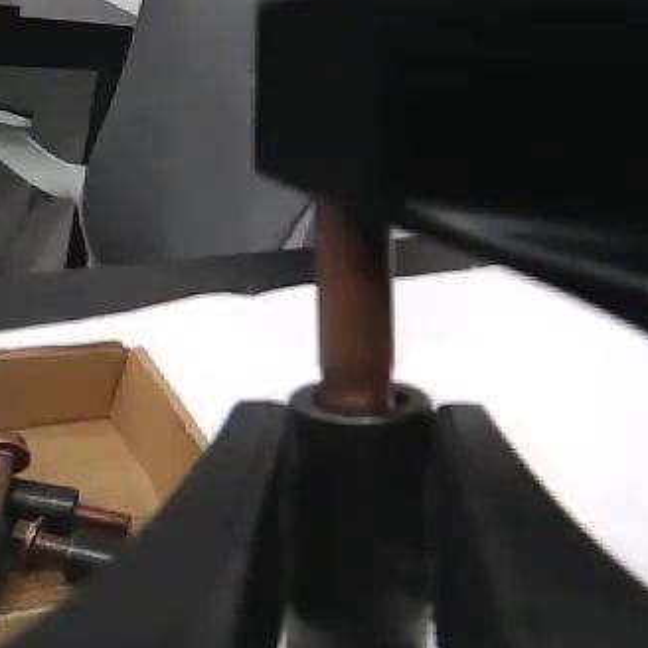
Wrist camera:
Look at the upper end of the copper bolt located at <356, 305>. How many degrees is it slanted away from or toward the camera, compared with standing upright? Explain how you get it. Ends: upper <353, 198>; lower <359, 415>
Axis, lower to upper (right, down, forward): [-0.03, -0.99, -0.13]
Up: [0.21, -0.88, -0.44]
Result: 17° away
